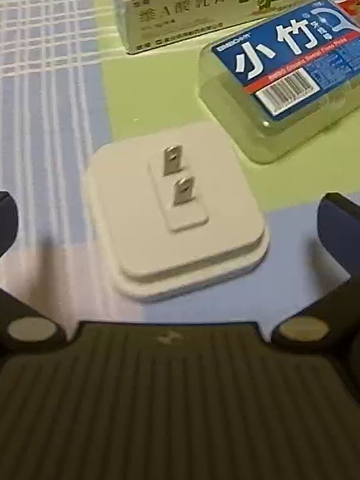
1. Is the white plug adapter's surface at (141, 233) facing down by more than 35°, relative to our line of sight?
No
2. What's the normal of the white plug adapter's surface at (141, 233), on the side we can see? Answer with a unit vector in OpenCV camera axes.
[0.04, -0.28, -0.96]
